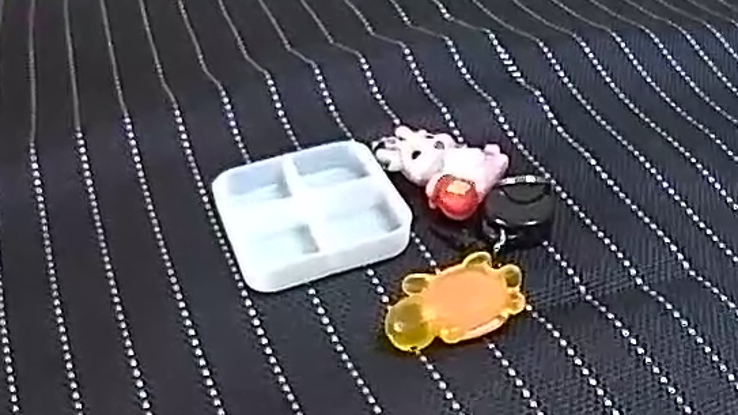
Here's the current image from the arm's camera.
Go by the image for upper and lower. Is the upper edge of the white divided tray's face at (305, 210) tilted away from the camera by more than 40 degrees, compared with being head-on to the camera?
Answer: yes
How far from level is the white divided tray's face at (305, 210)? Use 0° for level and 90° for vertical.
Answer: 3 degrees
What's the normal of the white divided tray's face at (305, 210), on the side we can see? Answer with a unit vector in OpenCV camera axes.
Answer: x=0.01, y=-0.75, z=-0.66
